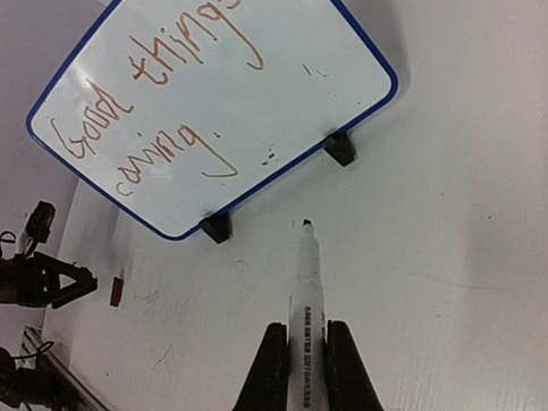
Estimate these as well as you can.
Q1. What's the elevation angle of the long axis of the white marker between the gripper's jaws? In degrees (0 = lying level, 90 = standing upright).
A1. 35°

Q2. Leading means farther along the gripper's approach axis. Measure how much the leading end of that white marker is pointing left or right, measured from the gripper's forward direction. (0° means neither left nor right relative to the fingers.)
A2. 1° right

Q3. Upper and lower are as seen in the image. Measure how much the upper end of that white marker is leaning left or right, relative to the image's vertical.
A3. 1° right

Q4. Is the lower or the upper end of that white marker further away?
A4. upper

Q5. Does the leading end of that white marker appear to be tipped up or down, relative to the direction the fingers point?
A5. down

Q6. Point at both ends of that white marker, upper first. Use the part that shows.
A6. (309, 220) and (306, 410)

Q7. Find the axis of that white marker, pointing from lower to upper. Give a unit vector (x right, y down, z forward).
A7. (0.09, -0.44, 0.89)

